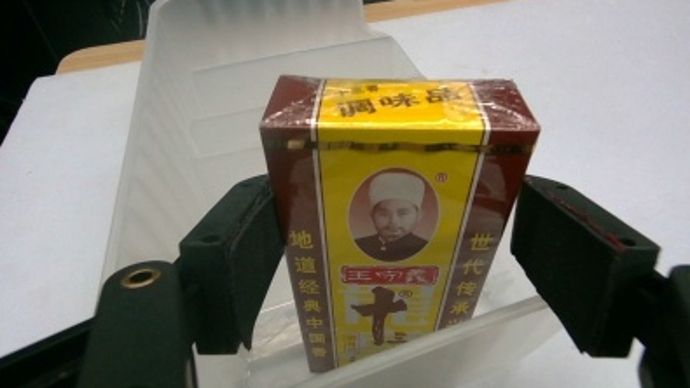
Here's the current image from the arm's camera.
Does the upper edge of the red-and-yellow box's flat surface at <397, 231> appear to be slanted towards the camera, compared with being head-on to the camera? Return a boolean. true
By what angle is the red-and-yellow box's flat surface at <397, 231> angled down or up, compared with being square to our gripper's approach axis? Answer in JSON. {"direction": "down", "degrees": 16}
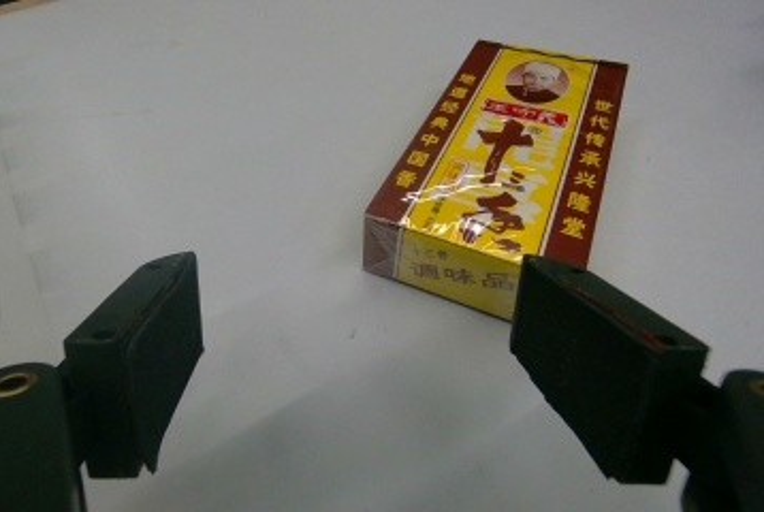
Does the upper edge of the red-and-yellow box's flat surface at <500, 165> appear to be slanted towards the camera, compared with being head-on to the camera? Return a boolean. false
